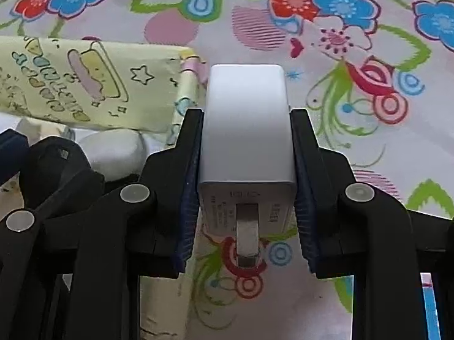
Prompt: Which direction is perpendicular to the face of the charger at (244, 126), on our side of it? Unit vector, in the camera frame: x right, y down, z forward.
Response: x=-0.07, y=-0.51, z=-0.86

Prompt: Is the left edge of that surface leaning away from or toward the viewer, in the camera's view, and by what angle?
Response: 3 degrees away from the viewer.

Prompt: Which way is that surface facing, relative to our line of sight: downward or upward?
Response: Upward.

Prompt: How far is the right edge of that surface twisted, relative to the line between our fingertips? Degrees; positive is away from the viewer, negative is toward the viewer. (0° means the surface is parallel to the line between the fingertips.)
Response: -2

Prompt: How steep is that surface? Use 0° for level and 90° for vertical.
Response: 6 degrees.

